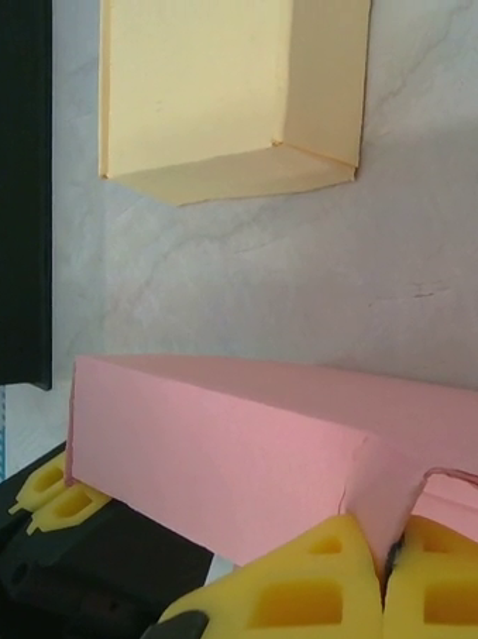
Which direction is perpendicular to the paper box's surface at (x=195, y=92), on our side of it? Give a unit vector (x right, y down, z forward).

x=-0.82, y=0.02, z=-0.58

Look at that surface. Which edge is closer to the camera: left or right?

Right.

